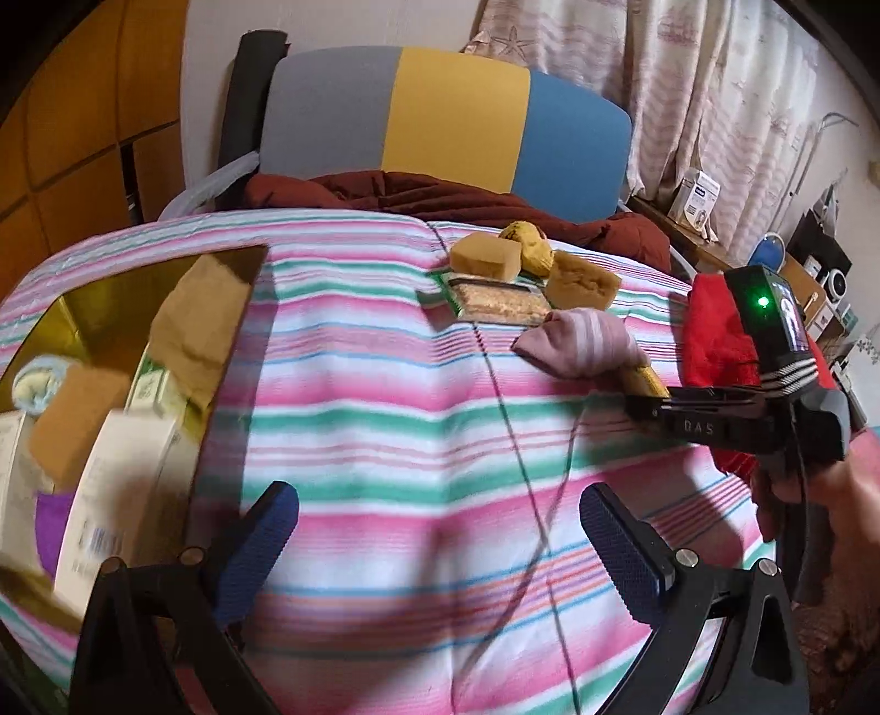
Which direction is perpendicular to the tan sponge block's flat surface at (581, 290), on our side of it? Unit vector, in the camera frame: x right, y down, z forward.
[-0.47, 0.22, -0.85]

